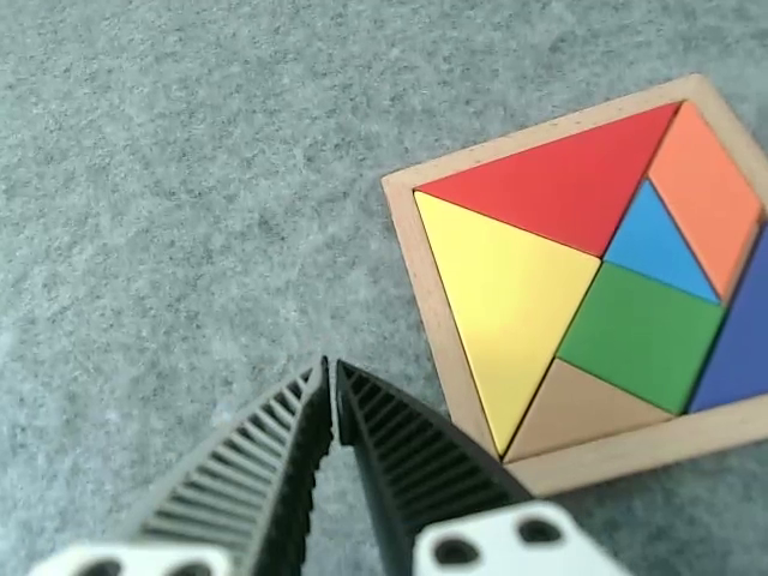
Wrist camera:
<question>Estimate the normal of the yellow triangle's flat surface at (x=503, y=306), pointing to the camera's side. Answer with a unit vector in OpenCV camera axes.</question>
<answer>[-0.23, -0.41, -0.89]</answer>
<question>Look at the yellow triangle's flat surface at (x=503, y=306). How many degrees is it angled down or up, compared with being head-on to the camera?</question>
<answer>22° up</answer>
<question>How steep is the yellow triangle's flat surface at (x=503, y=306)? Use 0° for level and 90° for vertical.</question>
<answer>2°</answer>
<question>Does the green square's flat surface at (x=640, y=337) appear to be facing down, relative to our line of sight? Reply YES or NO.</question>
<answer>NO</answer>
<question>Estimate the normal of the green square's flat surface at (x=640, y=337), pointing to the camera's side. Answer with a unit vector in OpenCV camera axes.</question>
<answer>[-0.21, -0.42, -0.89]</answer>
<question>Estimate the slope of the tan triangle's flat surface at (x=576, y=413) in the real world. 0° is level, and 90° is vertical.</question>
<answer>2°</answer>
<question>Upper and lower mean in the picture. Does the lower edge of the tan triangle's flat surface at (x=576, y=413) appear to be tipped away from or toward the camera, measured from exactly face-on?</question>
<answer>toward the camera</answer>
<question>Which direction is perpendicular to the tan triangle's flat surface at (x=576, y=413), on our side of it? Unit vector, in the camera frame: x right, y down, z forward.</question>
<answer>[-0.21, -0.40, -0.89]</answer>
